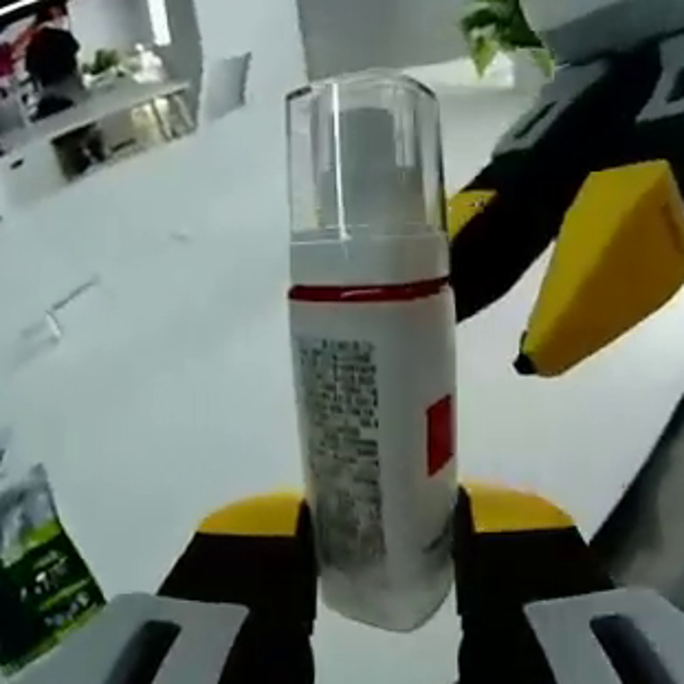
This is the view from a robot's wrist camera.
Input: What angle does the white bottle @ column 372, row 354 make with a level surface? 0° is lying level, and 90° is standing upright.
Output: 57°.
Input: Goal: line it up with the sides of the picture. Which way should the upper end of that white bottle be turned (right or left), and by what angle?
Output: Turn it right by 3°.
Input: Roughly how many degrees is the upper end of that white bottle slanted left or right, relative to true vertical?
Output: Right by 8°.
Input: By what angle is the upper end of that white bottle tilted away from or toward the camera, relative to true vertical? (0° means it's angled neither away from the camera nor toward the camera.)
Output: Away by 32°.
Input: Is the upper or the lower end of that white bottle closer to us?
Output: Upper.
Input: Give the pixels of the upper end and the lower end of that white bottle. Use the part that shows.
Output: column 360, row 73 and column 389, row 631
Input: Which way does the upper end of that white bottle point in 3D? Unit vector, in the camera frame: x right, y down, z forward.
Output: (-0.06, -0.99, -0.16)
